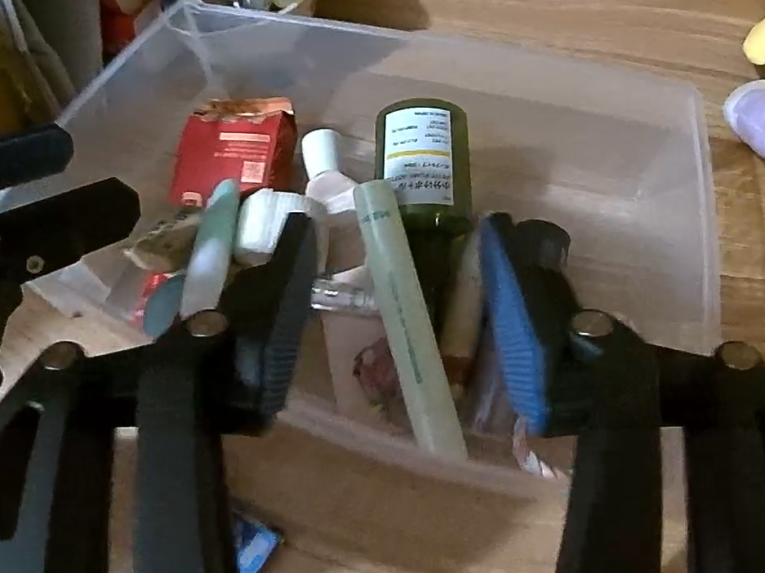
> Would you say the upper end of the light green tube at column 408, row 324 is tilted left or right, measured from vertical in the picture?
left
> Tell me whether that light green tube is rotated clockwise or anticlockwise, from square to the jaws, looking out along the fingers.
anticlockwise
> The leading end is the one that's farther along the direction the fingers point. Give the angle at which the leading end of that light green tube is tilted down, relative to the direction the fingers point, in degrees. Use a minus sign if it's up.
-46
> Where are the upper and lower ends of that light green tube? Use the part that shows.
column 369, row 181 and column 450, row 464
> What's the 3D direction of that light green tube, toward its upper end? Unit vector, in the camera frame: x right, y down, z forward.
x=-0.25, y=-0.96, z=0.15
